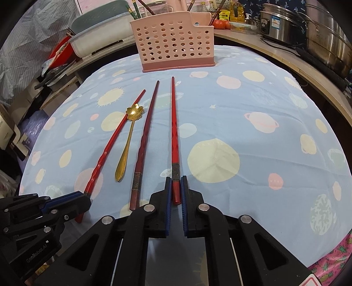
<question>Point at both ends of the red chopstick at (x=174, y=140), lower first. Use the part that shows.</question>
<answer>(x=177, y=205) and (x=173, y=76)</answer>
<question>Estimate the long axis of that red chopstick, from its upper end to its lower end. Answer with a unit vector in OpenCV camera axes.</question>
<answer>(0.03, 0.78, -0.62)</answer>
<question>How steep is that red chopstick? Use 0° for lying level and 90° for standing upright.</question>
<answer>1°</answer>
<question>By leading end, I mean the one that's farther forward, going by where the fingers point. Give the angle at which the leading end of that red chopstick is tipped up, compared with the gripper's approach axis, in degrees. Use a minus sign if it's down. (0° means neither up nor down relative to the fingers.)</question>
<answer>39</answer>
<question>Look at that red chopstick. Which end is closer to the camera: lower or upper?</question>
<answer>lower</answer>
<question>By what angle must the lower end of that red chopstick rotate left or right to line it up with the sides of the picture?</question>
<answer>turn it left by 2°</answer>
